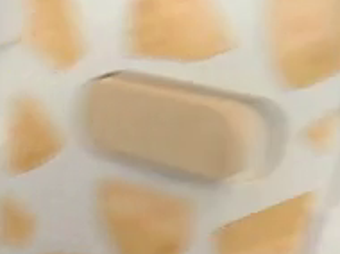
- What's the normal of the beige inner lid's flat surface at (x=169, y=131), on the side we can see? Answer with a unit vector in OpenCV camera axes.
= [-0.11, 0.16, -0.98]
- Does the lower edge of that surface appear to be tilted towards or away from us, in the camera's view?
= Away
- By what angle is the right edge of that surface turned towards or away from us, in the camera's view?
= Towards by 6°
